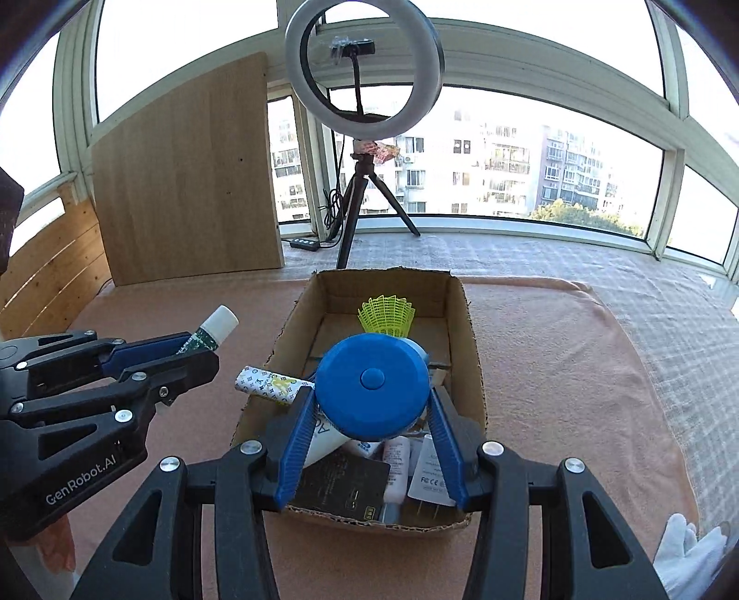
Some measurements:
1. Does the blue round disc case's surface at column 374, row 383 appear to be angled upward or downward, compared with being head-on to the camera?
Up
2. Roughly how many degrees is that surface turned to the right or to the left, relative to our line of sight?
2 deg left
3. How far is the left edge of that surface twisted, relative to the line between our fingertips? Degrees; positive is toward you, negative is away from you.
-3
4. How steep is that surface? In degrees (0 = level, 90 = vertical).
16 deg
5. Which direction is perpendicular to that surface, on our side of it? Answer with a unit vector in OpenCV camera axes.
x=-0.05, y=-0.61, z=-0.79
